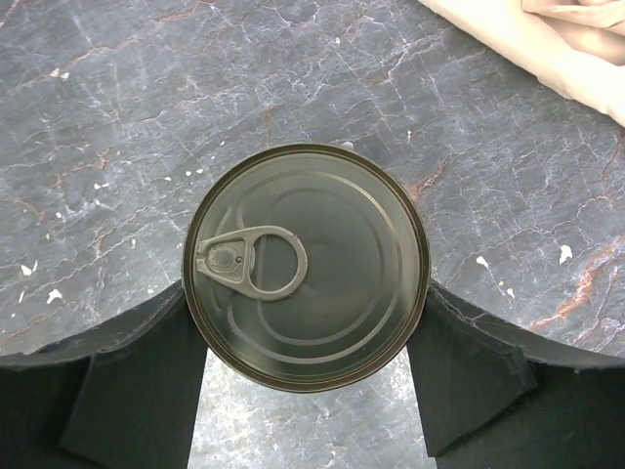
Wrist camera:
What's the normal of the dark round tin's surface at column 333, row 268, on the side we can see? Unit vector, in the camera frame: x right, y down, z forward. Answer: [0.00, -0.14, -0.99]
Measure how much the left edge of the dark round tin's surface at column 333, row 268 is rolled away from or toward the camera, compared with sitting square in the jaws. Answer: 0 degrees
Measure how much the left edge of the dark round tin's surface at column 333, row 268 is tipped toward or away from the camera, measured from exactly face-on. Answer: toward the camera by 3 degrees
